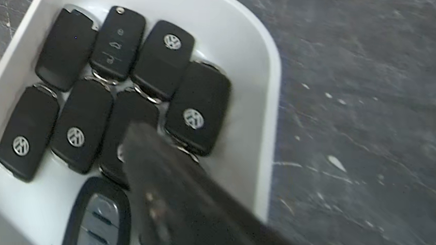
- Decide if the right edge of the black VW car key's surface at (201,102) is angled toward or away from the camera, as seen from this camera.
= Away from the camera
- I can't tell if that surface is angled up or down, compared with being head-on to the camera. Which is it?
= Up
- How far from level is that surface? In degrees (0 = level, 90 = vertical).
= 2°
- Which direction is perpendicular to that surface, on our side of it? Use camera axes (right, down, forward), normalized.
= (0.35, -0.31, -0.88)
